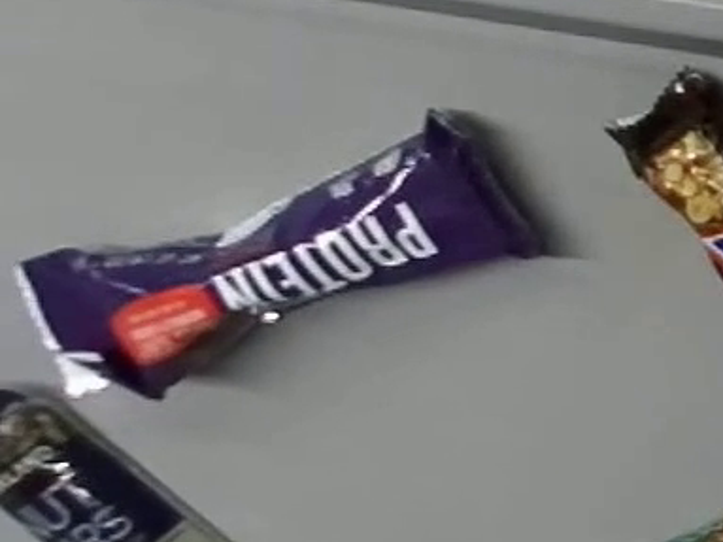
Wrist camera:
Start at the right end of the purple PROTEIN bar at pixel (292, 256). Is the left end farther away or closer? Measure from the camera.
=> Farther away
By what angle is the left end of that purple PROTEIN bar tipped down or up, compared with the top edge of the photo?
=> 22 degrees down
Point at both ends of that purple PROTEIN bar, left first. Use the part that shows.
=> (45, 353) and (504, 172)
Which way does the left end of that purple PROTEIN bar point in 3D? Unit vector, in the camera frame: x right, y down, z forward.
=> [-0.78, 0.37, 0.50]
